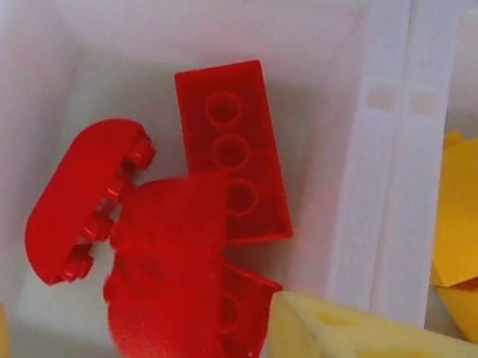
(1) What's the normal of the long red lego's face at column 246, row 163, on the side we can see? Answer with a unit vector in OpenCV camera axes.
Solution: [-0.02, -0.09, -1.00]
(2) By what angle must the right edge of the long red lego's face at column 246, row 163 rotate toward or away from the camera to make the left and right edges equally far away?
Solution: Turn it away from the camera by 1 degree.
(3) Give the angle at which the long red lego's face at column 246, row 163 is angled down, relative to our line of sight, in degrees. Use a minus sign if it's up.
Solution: -7
